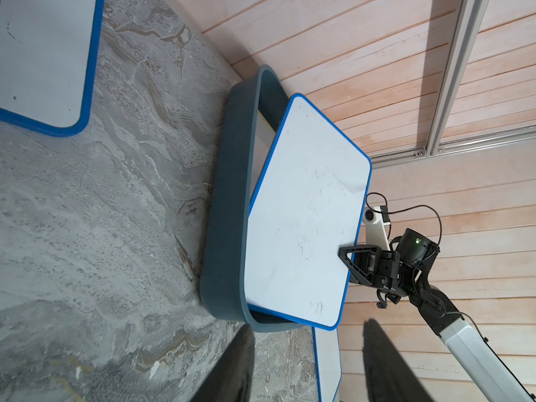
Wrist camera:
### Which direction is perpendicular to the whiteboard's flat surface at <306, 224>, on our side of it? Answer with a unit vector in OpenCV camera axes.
x=0.54, y=-0.09, z=-0.84

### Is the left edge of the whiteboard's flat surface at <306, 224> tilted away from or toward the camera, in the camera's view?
Toward the camera.

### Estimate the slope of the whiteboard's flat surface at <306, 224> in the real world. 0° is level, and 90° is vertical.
29 degrees.

